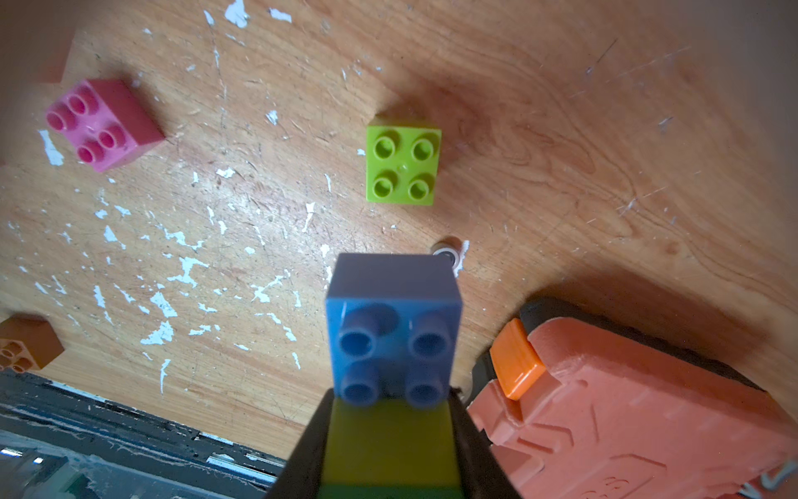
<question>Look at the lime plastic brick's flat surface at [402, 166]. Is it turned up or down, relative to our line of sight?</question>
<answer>down</answer>
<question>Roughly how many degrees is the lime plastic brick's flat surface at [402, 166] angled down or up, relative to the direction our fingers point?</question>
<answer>3 degrees down</answer>
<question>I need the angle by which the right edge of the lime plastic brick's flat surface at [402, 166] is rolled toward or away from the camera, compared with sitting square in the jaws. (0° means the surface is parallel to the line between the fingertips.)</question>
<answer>3 degrees toward</answer>
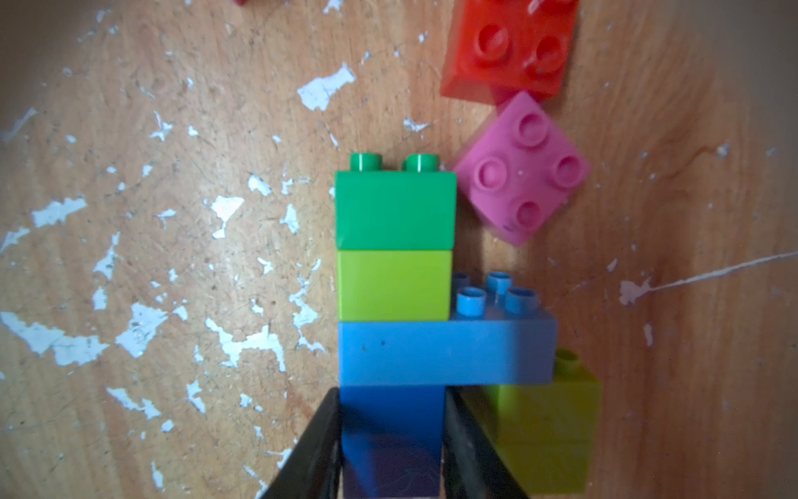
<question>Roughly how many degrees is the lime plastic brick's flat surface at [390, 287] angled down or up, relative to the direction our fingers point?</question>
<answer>18 degrees up</answer>
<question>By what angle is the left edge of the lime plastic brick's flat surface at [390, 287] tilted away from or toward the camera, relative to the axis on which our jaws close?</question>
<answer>3 degrees toward</answer>
